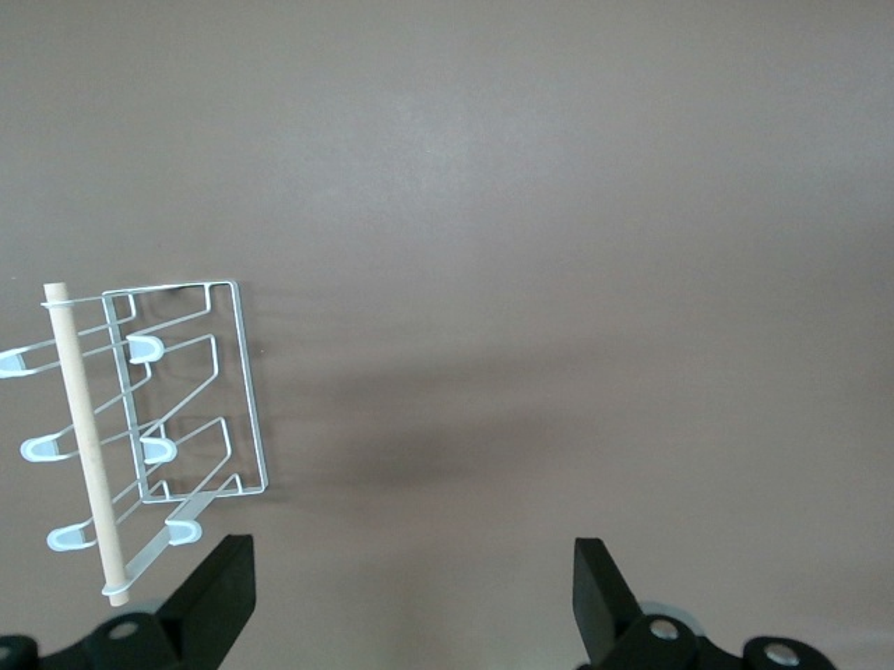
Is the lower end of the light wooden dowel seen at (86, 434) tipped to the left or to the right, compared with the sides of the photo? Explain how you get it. Ends: lower (118, 586); upper (55, 283)
Result: To the right.
